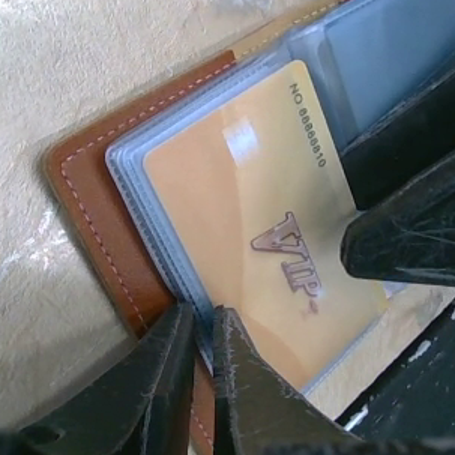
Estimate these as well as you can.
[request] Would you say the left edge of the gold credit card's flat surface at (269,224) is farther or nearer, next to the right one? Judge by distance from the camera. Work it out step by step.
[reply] Normal (right, down, forward): x=0.58, y=0.14, z=-0.81
Result: nearer
